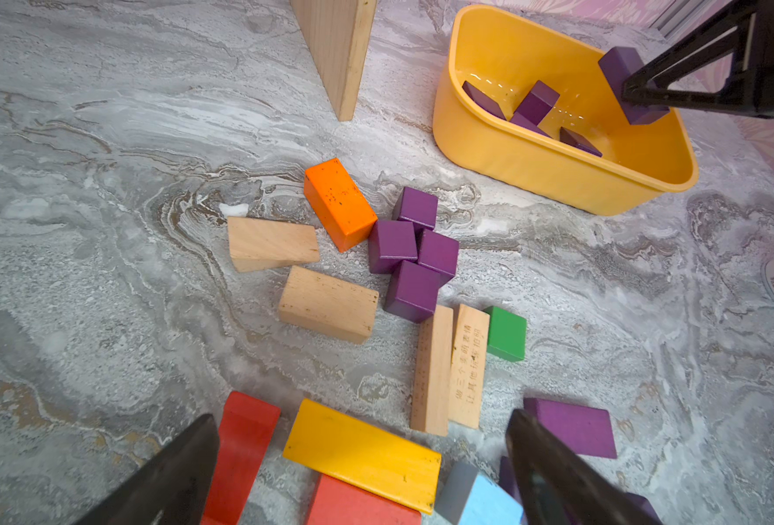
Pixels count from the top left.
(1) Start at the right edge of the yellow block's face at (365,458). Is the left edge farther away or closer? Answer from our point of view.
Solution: closer
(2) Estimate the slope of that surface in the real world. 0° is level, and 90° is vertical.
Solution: 1°
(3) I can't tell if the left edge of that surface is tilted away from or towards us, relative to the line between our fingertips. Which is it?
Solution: towards
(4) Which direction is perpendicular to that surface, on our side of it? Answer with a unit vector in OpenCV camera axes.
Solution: x=0.28, y=-0.38, z=-0.88
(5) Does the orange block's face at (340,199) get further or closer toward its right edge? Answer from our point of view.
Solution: further
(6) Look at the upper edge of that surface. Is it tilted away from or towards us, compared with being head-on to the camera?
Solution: away
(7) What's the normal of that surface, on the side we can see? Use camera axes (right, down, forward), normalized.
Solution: x=0.30, y=-0.38, z=-0.88
